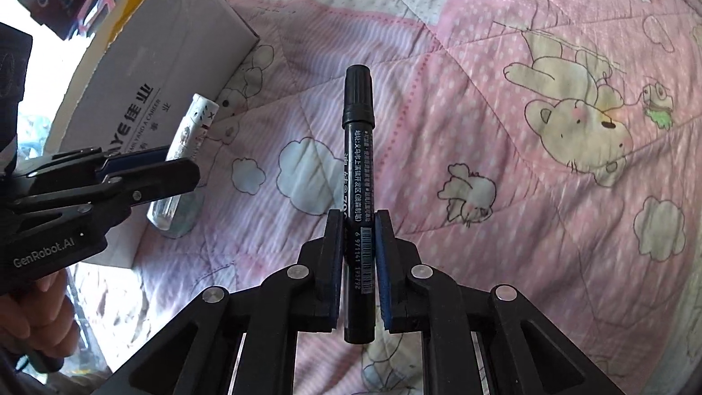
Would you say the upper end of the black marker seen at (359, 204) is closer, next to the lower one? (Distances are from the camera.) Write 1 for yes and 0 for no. 0
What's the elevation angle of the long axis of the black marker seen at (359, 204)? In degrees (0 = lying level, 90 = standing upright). 0°.
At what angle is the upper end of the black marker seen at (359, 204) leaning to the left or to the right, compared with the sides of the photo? 0°.
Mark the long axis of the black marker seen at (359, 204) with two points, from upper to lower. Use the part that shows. (358, 64) and (360, 343)
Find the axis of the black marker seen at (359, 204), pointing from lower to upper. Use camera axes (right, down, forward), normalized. [0.00, -0.98, 0.18]
